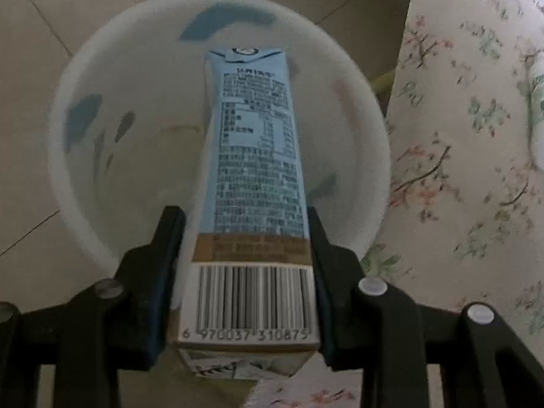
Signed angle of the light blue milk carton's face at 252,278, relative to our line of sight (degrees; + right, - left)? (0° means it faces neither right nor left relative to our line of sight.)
4

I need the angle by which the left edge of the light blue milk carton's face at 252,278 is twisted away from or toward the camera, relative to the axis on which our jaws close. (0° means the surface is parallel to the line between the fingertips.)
toward by 2 deg

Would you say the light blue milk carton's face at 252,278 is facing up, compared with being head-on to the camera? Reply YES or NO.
YES

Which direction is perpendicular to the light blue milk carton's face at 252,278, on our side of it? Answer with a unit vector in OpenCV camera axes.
x=0.10, y=-0.63, z=-0.77

